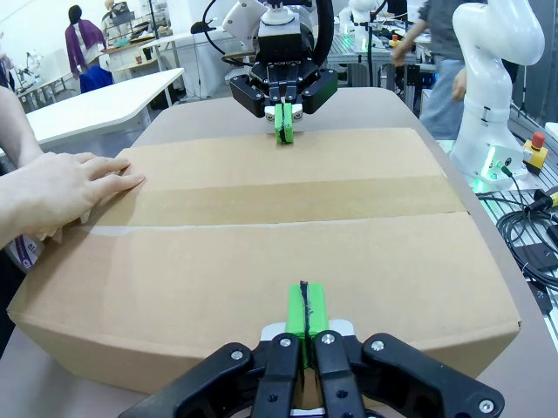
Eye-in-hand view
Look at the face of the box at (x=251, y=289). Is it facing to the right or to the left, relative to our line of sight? To the left.
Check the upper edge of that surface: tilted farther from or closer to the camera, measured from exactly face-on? Farther from the camera.
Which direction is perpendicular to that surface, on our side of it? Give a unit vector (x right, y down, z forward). (-0.10, -0.81, -0.58)
